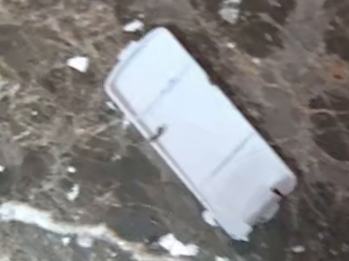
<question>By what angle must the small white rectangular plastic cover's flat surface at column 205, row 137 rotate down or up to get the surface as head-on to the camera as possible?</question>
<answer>Turn it down by 2 deg.</answer>
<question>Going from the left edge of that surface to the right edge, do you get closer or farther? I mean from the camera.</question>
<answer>Closer.</answer>
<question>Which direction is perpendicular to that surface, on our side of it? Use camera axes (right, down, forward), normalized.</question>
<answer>(-0.25, -0.05, -0.97)</answer>
